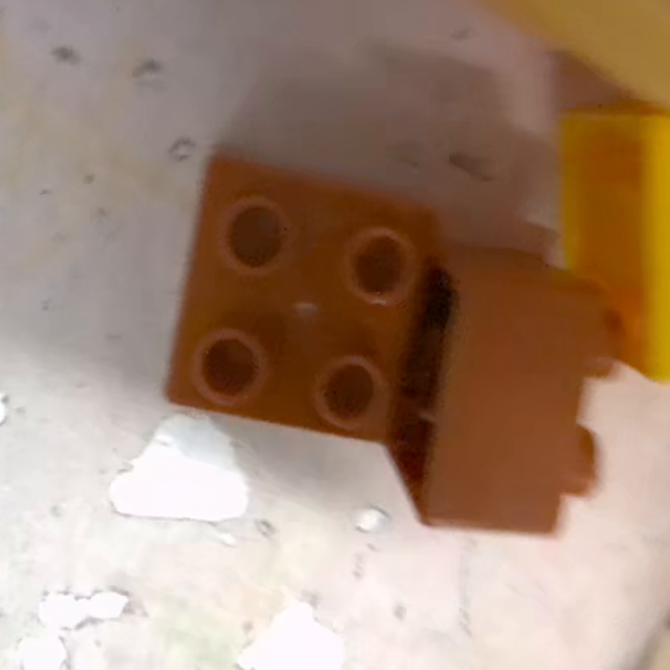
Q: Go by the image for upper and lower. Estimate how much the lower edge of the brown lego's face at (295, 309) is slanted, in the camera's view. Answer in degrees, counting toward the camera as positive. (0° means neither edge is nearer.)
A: -10
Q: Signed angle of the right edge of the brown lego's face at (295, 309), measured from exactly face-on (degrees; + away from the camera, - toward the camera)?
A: 3
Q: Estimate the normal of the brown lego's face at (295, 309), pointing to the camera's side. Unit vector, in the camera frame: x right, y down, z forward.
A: x=0.09, y=0.20, z=-0.98
